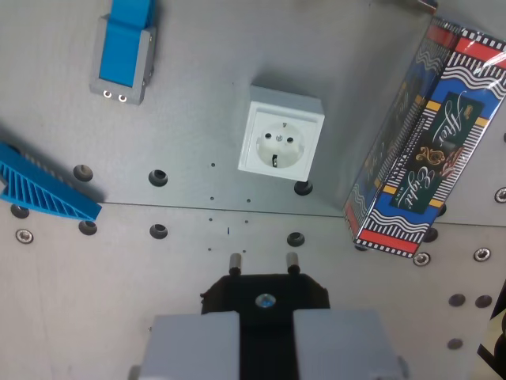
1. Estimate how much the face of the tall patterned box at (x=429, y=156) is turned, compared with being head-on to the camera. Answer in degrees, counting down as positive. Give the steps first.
Normal (right, down, forward): (0.00, 0.43, -0.90)
Result: 23
